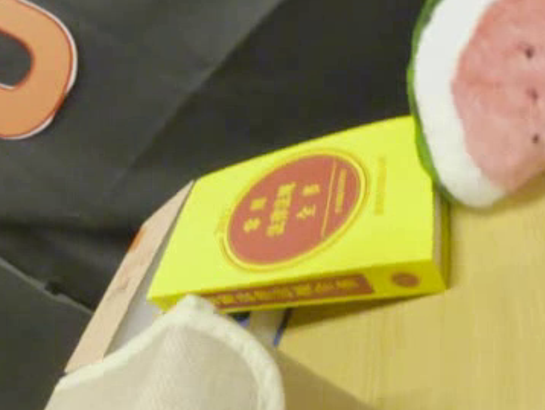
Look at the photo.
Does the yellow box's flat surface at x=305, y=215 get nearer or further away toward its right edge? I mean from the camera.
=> nearer
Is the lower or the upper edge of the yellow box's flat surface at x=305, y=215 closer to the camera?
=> lower
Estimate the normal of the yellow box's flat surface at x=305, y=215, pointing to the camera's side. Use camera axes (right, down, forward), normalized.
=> (-0.55, -0.62, -0.55)
